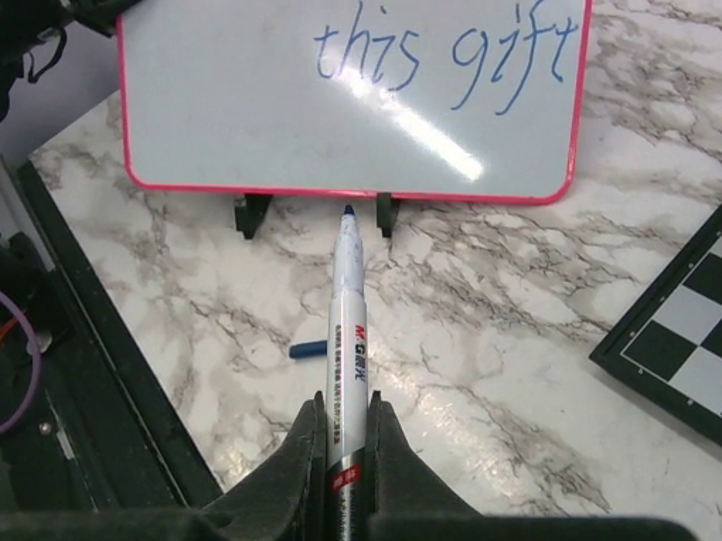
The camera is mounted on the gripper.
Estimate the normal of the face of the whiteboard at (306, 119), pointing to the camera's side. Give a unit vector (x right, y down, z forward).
(-0.16, 0.10, -0.98)
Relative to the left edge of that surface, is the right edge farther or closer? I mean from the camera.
Closer
